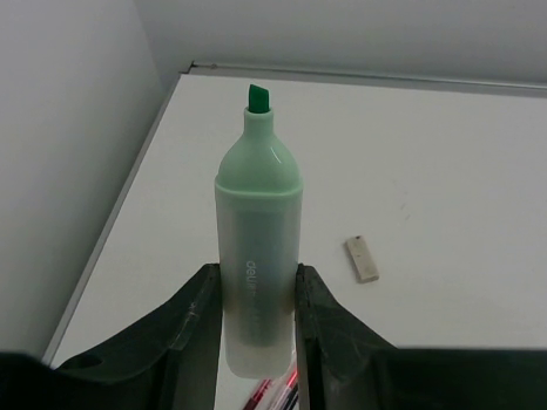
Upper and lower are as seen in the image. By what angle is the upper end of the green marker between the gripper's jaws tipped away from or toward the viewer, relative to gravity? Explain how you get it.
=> Ends: upper (258,86); lower (260,377)
Axis, lower to upper (right, down, forward): (0.01, -0.88, -0.48)
Up: (-0.08, -0.60, -0.80)
Result: 23° away from the viewer
